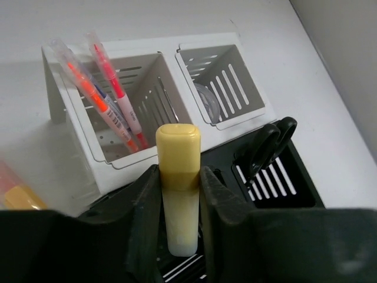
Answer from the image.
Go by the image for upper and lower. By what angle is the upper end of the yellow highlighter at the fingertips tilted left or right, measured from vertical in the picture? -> 5 degrees left.
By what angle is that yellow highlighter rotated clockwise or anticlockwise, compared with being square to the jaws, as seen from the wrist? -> 2 degrees anticlockwise.
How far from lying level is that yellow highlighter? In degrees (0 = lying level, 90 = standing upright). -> 44 degrees.
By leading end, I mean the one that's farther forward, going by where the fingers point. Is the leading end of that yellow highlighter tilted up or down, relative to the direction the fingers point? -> Up.
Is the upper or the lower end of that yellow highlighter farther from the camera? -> The lower end.
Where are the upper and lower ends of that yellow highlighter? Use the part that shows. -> (x=174, y=123) and (x=185, y=256)
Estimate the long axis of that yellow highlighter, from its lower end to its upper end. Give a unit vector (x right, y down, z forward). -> [-0.04, -0.83, -0.55]
